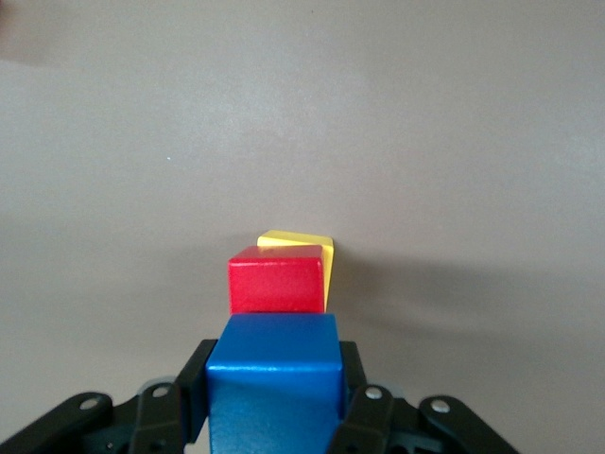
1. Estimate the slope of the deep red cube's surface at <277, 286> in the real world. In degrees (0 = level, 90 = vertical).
3°
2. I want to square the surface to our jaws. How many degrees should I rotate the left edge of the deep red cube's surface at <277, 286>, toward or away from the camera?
Turn it toward the camera by 2°
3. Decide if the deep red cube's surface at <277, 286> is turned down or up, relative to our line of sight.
Down
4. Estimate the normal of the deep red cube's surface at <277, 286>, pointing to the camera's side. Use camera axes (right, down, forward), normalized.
x=-0.03, y=0.07, z=-1.00
